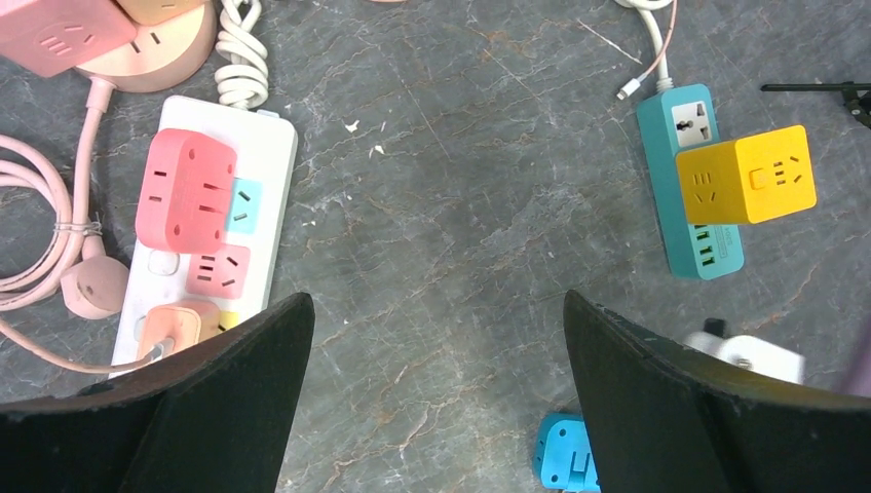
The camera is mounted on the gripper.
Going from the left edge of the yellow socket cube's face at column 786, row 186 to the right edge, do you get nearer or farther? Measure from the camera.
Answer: Farther.
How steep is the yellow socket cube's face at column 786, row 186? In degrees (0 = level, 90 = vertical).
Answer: 3°.
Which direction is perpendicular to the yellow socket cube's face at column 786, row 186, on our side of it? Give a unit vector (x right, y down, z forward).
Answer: (0.17, 0.02, -0.98)
